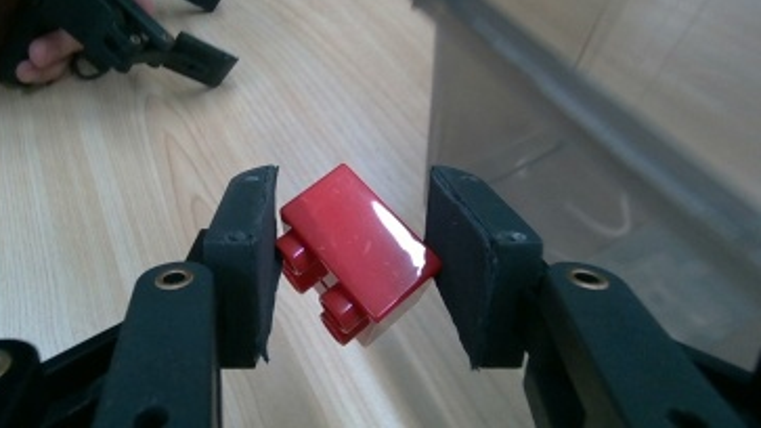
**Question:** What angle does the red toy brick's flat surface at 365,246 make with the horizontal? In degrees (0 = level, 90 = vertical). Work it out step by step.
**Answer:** Normal (right, down, forward): (0.14, -0.46, -0.88)
Up: (0.07, -0.52, -0.85)
Result: 5 degrees

